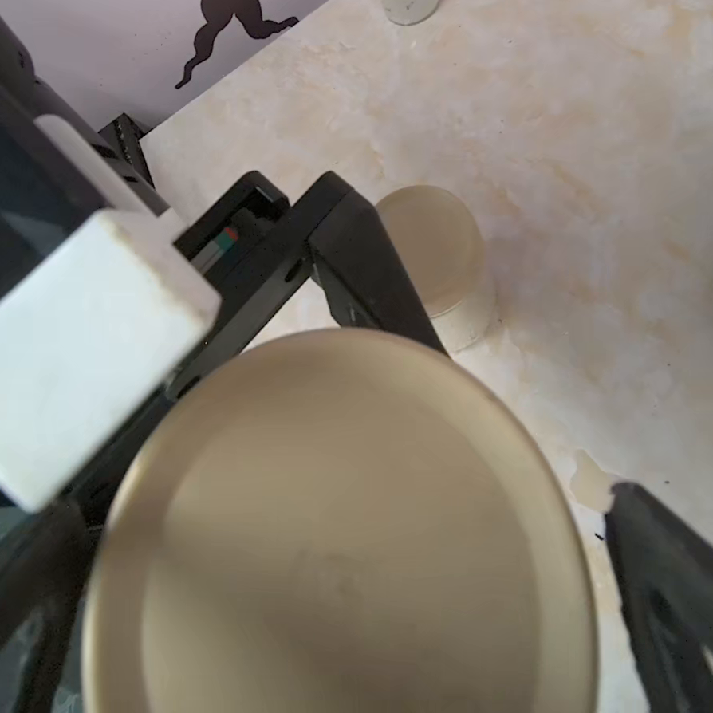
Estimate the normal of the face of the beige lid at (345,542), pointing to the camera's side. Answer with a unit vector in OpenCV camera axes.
x=0.03, y=-0.05, z=-1.00
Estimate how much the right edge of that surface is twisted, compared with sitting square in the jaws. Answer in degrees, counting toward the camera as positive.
-1
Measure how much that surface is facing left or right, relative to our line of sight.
0 degrees
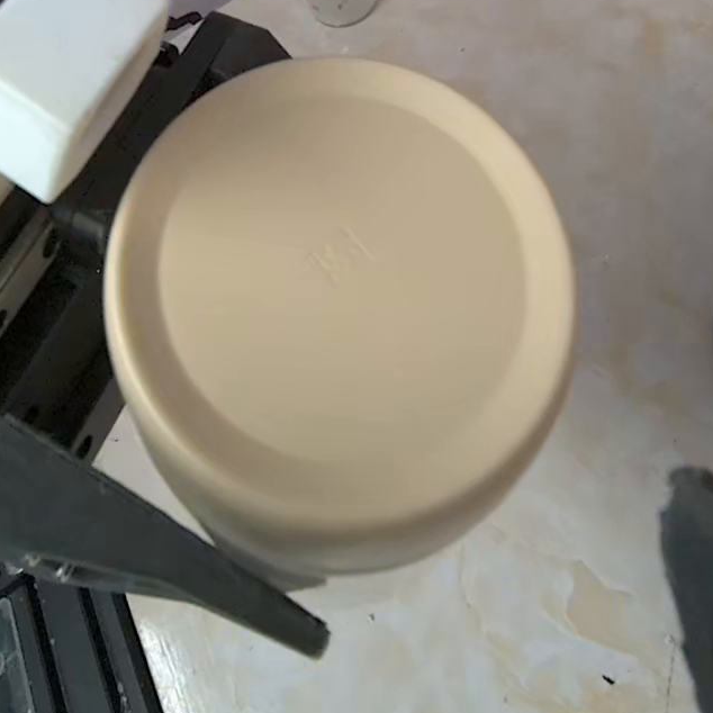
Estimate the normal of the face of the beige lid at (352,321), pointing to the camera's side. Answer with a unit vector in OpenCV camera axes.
x=0.09, y=-0.25, z=-0.96
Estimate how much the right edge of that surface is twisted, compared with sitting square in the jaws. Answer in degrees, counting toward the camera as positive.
-1
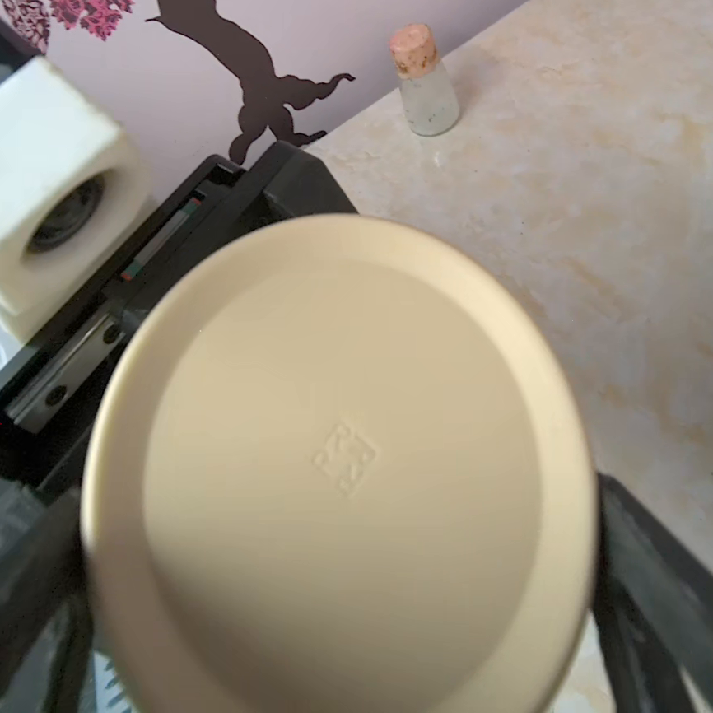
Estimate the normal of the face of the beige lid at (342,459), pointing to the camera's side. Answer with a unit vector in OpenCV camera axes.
x=0.06, y=-0.20, z=-0.98
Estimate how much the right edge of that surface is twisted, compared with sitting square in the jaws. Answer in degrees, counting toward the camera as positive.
-2
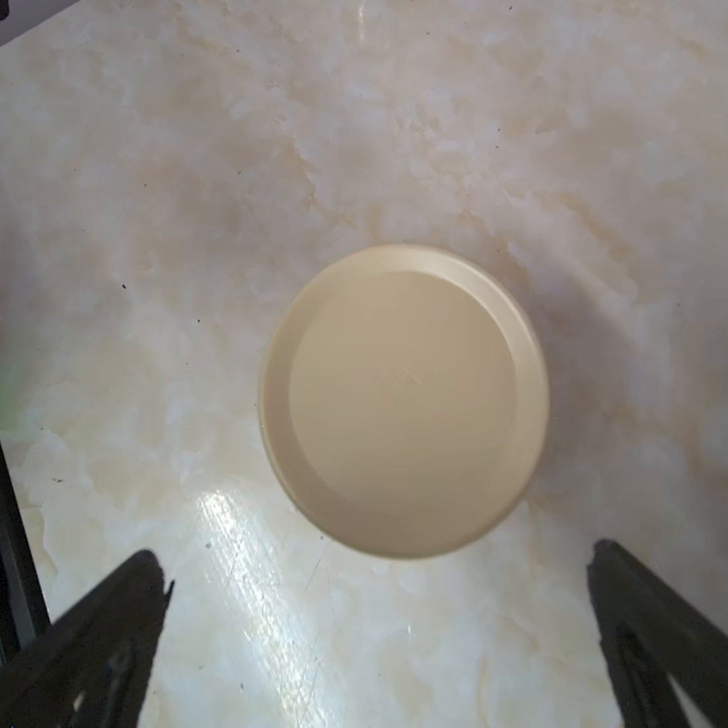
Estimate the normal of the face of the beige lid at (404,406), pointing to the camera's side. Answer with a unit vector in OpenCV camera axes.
x=-0.14, y=-0.17, z=-0.97
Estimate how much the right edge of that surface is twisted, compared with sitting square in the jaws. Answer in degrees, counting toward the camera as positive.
6
